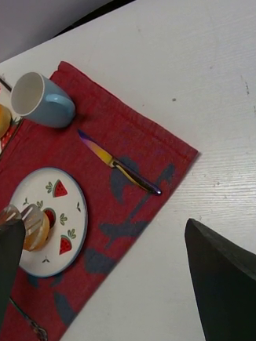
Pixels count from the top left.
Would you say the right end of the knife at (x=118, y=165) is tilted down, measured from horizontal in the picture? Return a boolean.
True
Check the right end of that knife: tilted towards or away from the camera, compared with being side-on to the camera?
Towards.
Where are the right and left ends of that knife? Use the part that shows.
(x=159, y=196) and (x=76, y=134)
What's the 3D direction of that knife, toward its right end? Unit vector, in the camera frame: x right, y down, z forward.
[0.69, 0.51, -0.51]
